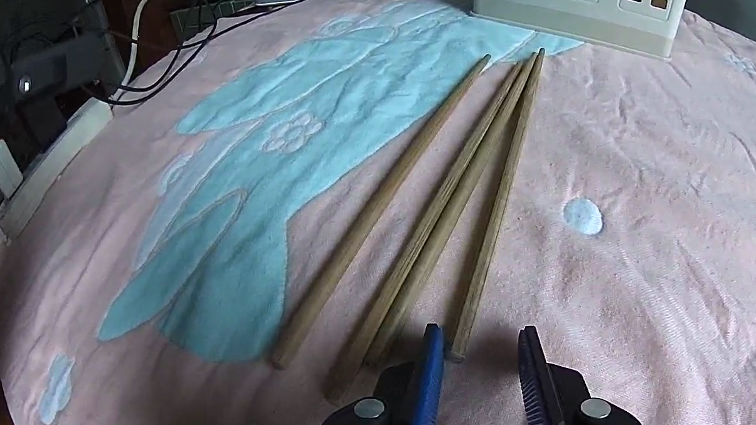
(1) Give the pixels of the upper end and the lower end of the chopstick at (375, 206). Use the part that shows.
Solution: (489, 55) and (275, 366)
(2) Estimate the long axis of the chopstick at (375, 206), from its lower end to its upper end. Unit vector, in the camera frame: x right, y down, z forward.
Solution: x=0.48, y=-0.71, z=0.52
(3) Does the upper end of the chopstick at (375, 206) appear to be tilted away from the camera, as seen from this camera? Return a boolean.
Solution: true
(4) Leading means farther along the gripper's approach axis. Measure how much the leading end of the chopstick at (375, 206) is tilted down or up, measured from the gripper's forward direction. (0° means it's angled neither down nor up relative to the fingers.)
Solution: up by 38°
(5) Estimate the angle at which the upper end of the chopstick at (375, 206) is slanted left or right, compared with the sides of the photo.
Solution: right by 34°
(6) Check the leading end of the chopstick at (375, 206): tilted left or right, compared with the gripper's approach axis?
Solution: right
